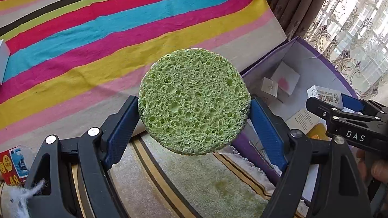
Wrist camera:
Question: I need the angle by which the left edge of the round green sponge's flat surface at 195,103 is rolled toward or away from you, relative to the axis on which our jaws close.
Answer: 3 deg toward

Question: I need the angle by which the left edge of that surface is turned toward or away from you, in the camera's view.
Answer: 4 deg toward

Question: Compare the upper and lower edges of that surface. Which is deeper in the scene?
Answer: Upper

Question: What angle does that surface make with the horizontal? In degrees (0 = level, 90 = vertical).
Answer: 15 deg

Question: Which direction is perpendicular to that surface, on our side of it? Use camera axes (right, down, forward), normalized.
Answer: x=0.06, y=-0.22, z=-0.97

